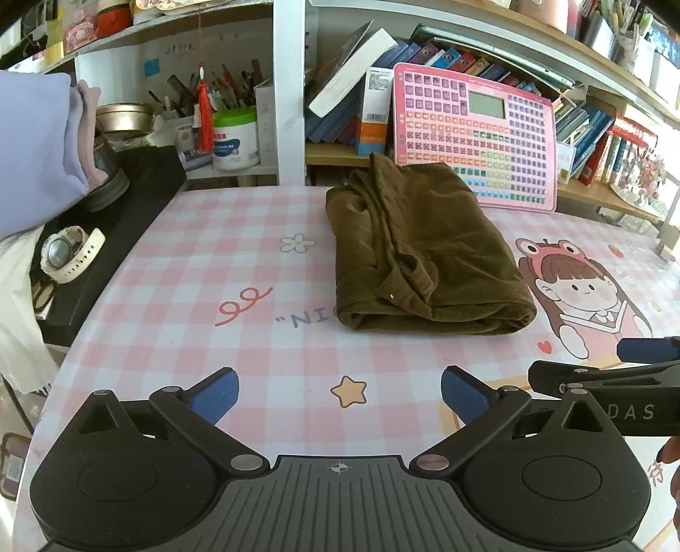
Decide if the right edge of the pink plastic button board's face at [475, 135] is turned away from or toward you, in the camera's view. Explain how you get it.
Normal (right, down, forward): (0.12, 0.25, -0.96)
Result: away
